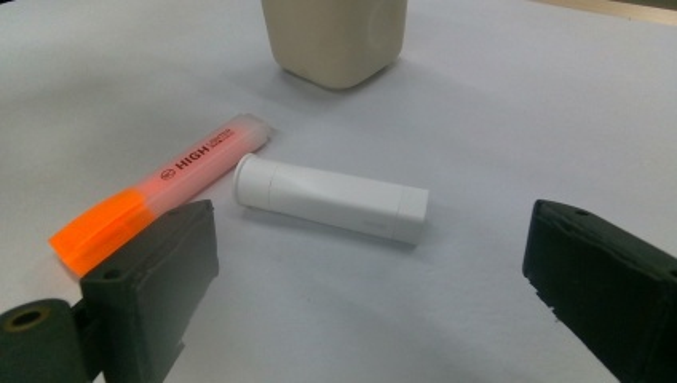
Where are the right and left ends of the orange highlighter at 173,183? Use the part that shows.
265,121 and 58,260
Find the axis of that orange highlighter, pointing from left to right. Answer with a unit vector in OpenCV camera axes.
[0.63, -0.59, 0.51]
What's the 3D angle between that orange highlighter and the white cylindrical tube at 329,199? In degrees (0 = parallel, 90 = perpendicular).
67 degrees
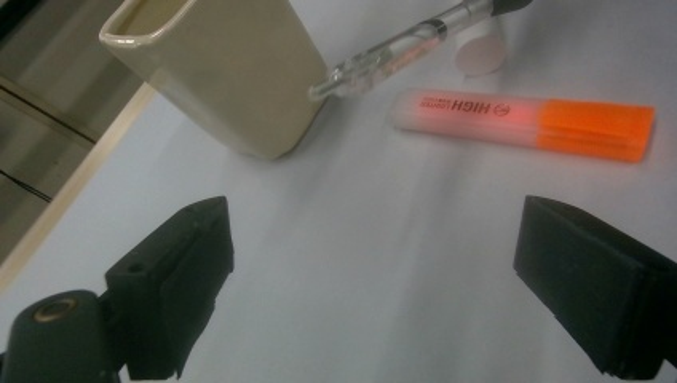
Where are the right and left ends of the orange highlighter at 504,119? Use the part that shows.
649,135 and 392,106
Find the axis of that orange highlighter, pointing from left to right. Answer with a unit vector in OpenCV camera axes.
[0.78, 0.24, -0.58]
